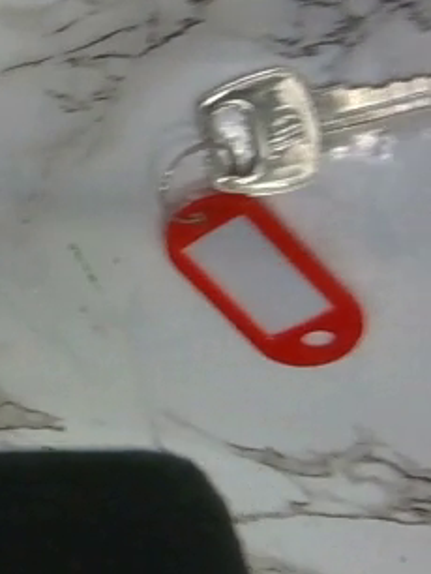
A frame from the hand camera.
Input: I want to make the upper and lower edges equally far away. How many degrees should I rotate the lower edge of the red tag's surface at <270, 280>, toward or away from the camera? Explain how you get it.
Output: Normal (right, down, forward): x=0.06, y=0.52, z=-0.85
Result: turn it toward the camera by 31 degrees
